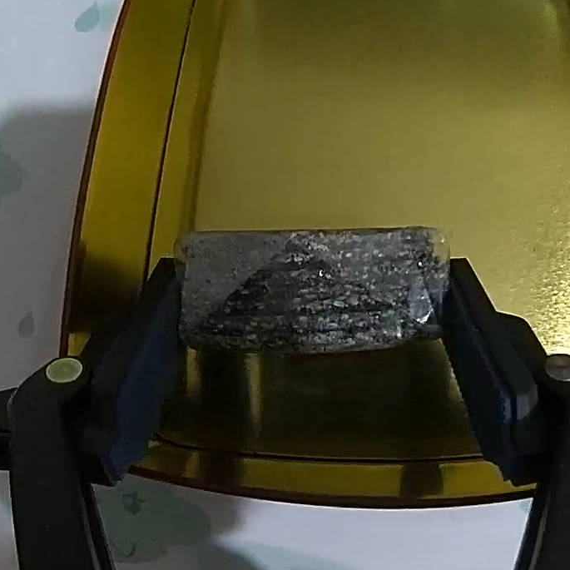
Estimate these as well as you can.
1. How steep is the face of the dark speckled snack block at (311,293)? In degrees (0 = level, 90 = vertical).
2°
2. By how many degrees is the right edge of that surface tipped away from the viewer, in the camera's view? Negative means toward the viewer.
-2
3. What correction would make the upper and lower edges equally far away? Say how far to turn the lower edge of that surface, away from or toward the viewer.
turn it away from the viewer by 5°
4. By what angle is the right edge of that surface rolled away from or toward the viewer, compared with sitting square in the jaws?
toward by 3°
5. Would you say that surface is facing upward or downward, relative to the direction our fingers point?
up
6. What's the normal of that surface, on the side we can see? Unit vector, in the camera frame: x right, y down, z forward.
[-0.09, -0.11, -0.99]
